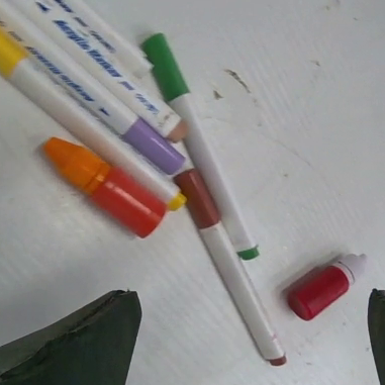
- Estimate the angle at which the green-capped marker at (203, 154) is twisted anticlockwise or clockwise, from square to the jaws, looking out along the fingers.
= 27 deg anticlockwise
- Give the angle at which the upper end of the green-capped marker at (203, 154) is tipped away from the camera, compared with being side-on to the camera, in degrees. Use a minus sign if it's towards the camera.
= -2
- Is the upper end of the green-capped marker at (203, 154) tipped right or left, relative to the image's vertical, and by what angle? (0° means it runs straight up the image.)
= 24 deg left
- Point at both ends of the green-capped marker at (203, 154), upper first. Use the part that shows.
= (150, 36) and (250, 260)
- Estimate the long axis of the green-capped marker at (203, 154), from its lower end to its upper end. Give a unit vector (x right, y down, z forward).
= [-0.41, -0.91, -0.10]
